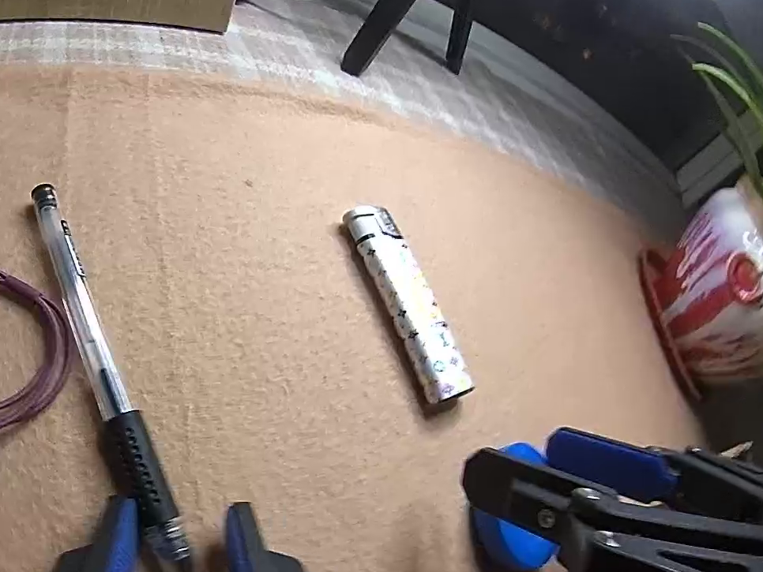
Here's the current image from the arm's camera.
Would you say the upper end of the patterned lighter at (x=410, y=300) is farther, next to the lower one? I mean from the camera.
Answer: yes
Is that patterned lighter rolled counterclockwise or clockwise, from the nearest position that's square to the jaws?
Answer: CCW
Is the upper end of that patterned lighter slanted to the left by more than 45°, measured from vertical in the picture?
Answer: no
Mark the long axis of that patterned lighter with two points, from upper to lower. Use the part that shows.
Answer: (x=359, y=204) and (x=454, y=399)
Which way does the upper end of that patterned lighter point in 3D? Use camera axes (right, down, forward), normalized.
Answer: (-0.43, -0.86, 0.28)
